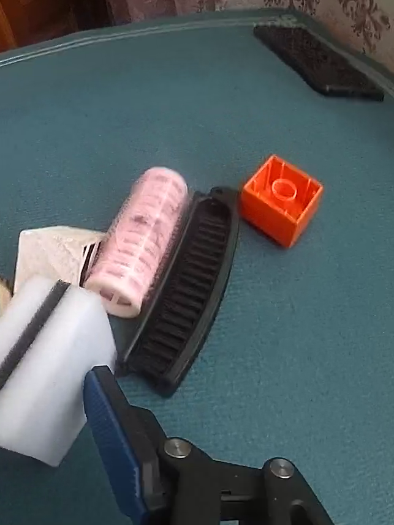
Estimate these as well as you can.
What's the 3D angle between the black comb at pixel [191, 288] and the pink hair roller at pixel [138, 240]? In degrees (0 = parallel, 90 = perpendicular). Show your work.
Ends: upper [224, 186]; lower [148, 388]
Axis, lower to upper (right, down, forward): (0.28, -0.75, 0.60)
Other ends: upper [171, 169]; lower [103, 310]
Other axis, lower to upper: (0.30, -0.77, 0.57)
Result: 2 deg

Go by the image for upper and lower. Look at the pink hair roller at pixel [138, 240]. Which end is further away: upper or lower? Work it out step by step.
Ends: upper [171, 169]; lower [103, 310]
Axis, lower to upper (right, down, forward): (0.30, -0.77, 0.57)
Result: Upper

